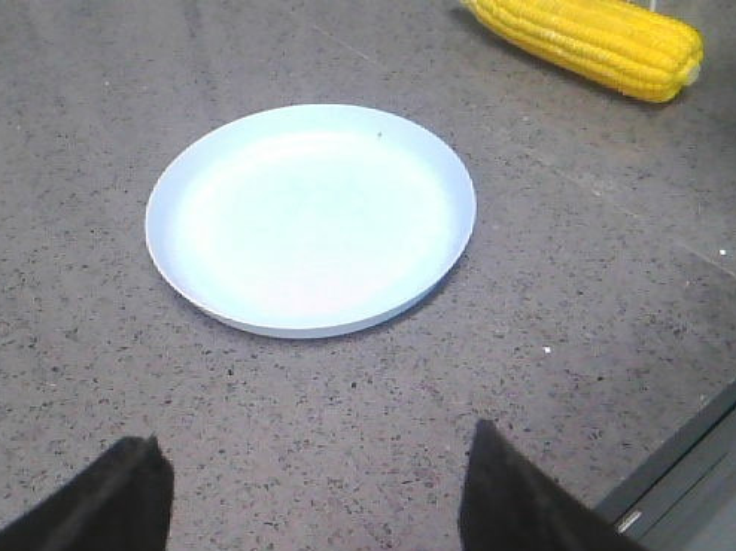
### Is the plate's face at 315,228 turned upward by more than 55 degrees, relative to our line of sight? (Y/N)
N

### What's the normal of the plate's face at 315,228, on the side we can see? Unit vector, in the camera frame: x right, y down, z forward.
[-0.02, -0.68, -0.73]

